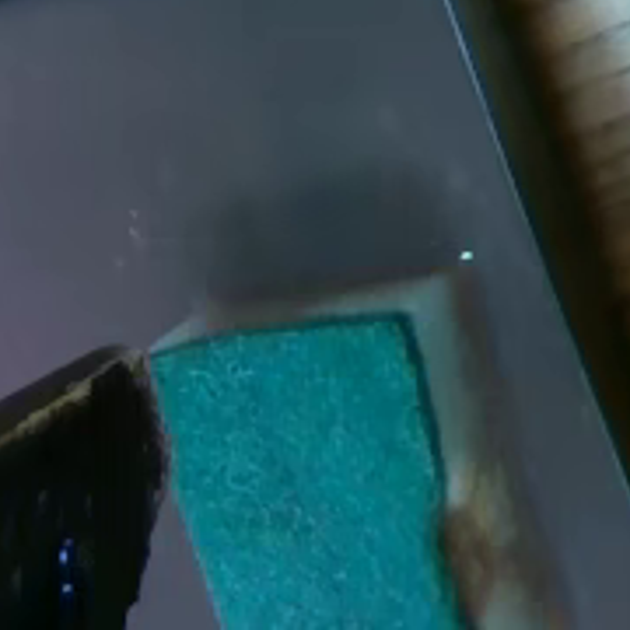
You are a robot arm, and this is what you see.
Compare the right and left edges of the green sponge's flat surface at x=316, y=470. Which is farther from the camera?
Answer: The left edge
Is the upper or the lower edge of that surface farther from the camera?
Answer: The lower edge
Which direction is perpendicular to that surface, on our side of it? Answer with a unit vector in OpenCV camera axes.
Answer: [-0.42, 0.42, -0.80]
